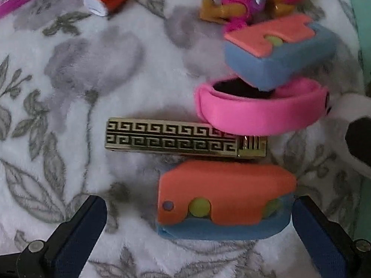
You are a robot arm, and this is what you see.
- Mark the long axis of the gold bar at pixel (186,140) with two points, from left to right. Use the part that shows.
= (105,131) and (267,149)
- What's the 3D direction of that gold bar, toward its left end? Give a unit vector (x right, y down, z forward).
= (-0.99, -0.11, -0.04)
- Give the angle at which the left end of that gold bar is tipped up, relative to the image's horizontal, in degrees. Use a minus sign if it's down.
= 6
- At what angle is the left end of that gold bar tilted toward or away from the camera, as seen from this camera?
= toward by 3°
